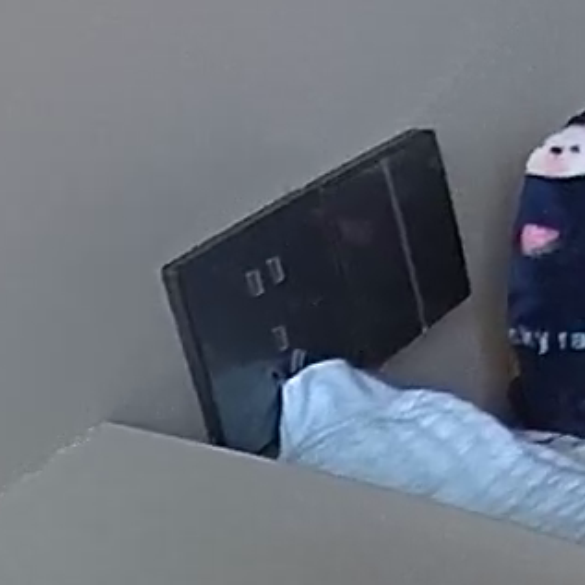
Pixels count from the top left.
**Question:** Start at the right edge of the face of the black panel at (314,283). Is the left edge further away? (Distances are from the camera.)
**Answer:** No.

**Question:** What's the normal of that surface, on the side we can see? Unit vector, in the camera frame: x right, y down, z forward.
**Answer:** [0.74, 0.06, -0.67]

